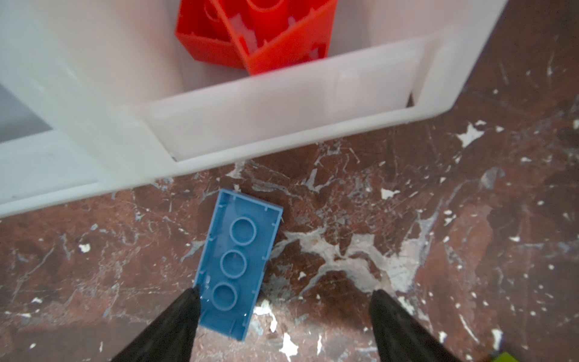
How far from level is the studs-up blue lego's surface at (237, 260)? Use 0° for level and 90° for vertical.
3°
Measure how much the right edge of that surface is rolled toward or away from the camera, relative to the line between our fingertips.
1° toward the camera
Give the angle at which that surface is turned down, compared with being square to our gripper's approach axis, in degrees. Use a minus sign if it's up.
-27
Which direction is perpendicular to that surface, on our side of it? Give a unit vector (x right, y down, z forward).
x=0.02, y=-0.02, z=-1.00
